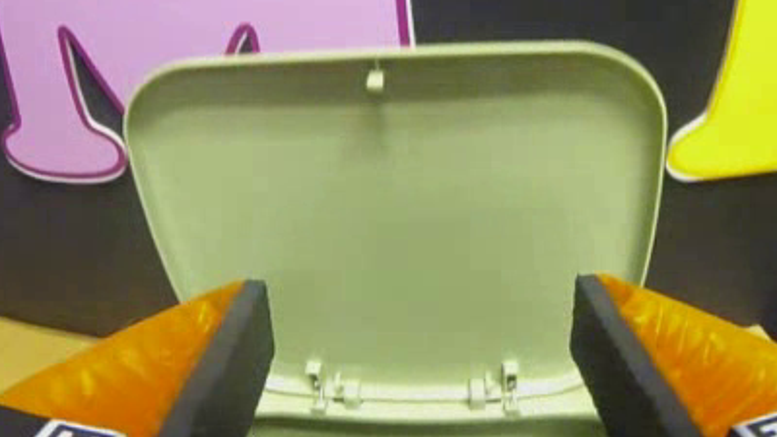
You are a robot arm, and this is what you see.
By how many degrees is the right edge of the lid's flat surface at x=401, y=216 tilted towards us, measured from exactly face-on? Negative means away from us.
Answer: 5
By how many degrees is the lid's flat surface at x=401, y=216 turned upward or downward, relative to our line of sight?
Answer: 33 degrees downward
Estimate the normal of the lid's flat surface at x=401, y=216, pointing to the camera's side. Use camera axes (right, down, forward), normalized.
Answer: (-0.09, 0.55, -0.83)
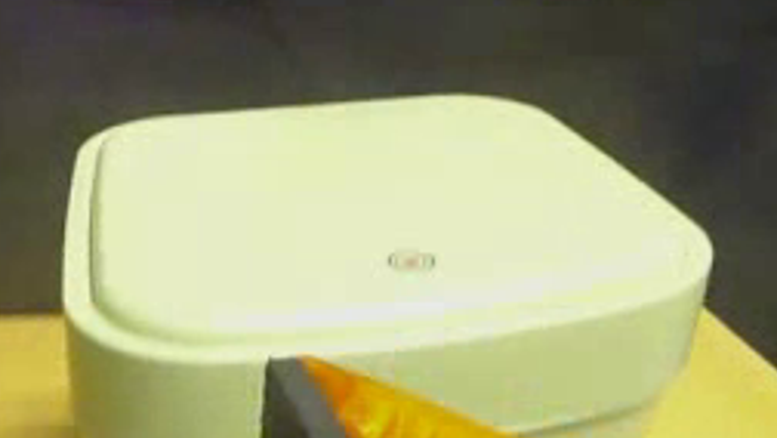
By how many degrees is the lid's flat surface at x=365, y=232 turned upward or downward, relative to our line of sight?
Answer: 62 degrees upward
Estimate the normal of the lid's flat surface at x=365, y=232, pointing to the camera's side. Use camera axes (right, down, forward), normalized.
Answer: (0.03, -0.89, -0.45)
